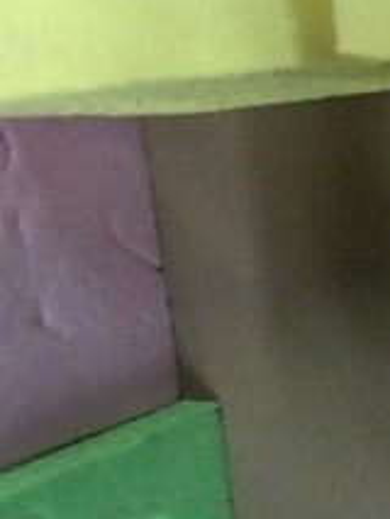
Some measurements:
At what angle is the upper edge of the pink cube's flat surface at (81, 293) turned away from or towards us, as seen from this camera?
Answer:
1° towards
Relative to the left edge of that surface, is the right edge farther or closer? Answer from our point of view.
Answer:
Farther
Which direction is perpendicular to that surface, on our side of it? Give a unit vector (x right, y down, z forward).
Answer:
x=0.79, y=0.00, z=-0.61
